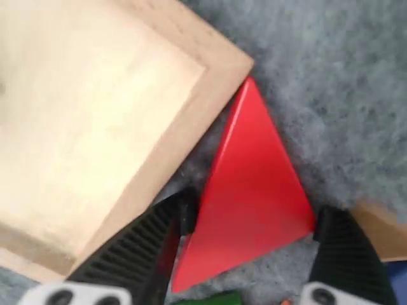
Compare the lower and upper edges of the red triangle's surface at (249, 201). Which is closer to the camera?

Upper

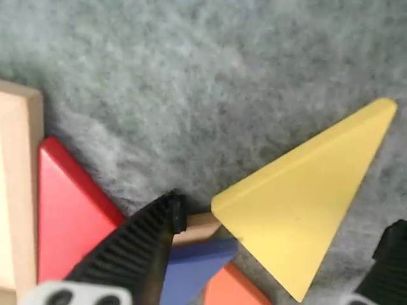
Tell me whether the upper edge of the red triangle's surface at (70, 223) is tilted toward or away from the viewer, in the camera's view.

Toward

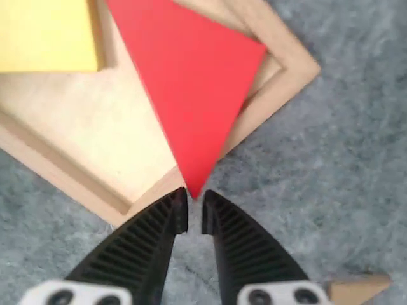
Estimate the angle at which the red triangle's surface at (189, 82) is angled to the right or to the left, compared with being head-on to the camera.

Left by 4 deg

